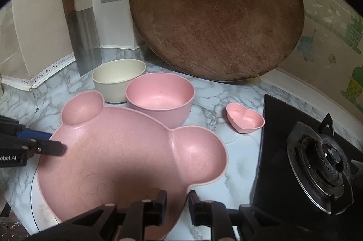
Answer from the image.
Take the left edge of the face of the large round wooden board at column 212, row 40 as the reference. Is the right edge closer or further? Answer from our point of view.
closer
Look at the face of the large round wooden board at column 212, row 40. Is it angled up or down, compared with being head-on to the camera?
down
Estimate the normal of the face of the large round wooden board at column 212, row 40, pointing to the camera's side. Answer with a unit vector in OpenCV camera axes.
[-0.29, 0.66, -0.69]
